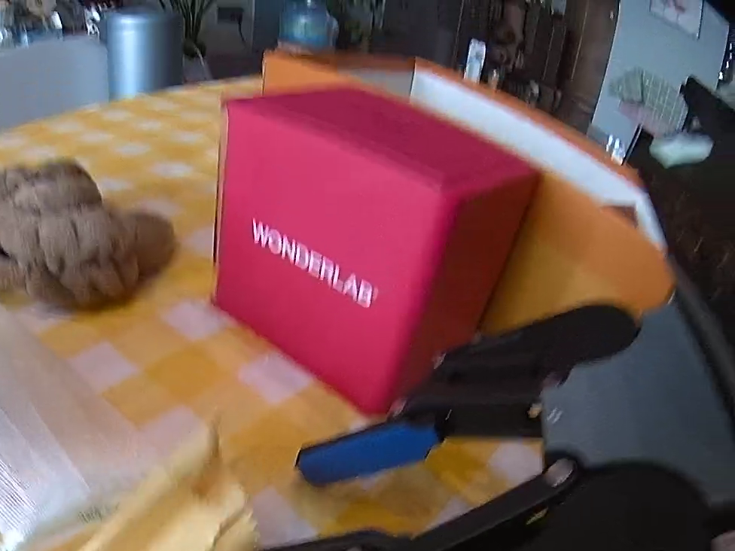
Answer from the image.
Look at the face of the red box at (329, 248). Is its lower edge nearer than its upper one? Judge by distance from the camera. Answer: No.
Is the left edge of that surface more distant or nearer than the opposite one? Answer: More distant.
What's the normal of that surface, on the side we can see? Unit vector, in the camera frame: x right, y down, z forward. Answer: x=-0.52, y=0.31, z=-0.80
